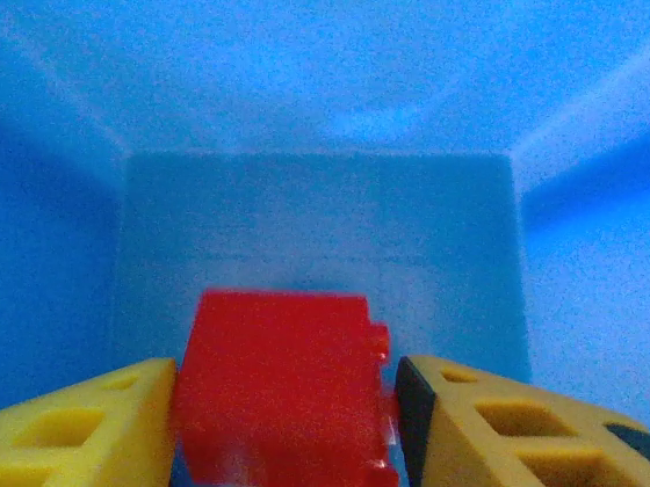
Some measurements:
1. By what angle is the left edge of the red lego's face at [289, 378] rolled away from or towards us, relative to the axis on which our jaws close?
3° away
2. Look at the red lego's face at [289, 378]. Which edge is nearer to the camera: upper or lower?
Lower
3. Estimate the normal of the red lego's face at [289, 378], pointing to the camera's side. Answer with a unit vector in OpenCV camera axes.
[0.00, -0.66, -0.75]
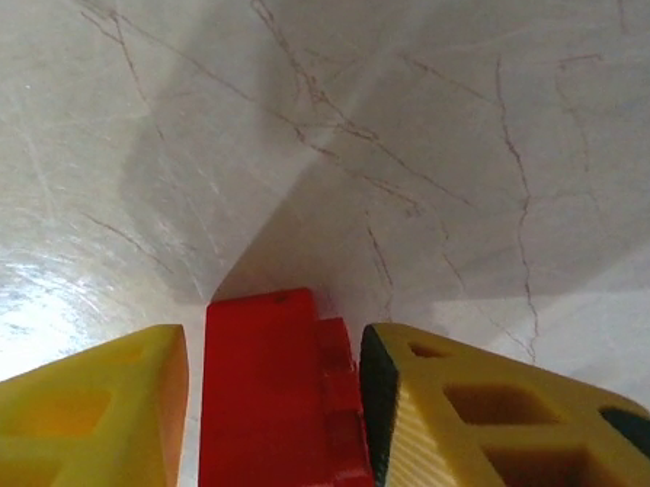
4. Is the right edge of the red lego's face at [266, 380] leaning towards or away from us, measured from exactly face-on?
Towards
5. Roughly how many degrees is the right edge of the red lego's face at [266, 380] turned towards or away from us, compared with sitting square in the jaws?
8° towards
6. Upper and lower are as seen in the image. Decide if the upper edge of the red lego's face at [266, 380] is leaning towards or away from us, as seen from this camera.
Away
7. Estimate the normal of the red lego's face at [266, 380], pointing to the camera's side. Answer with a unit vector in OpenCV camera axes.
[-0.09, -0.69, -0.72]
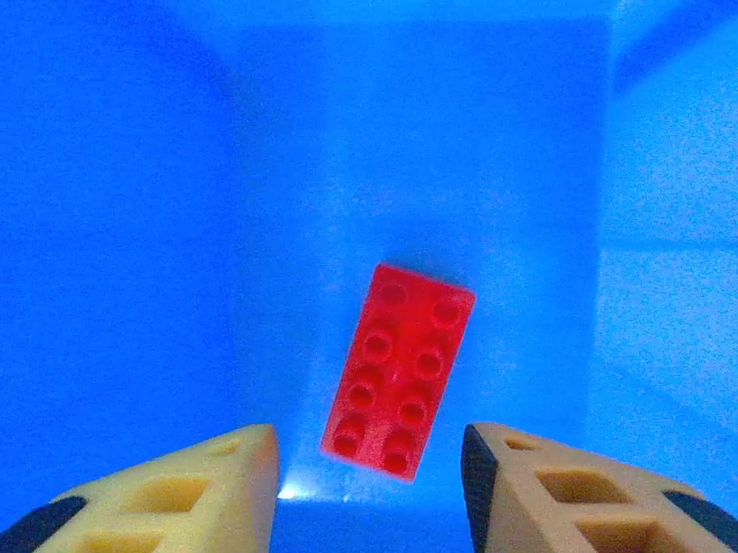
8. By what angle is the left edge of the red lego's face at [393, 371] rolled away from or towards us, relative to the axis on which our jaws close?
6° away
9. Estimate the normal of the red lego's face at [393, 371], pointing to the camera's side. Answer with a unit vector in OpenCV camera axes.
[-0.11, 0.06, -0.99]
